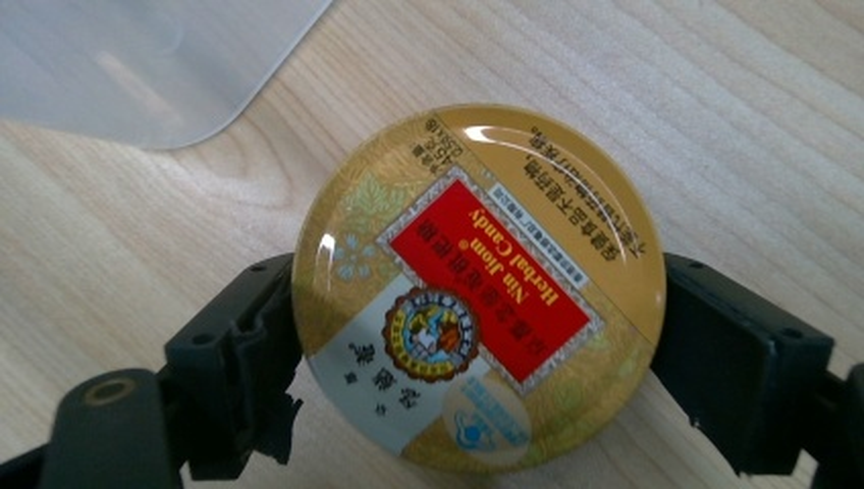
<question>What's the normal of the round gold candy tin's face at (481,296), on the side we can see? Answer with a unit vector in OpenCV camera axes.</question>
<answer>x=-0.07, y=0.01, z=-1.00</answer>
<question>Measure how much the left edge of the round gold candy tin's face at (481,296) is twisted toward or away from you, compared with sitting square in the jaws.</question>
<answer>Away by 5 degrees.</answer>
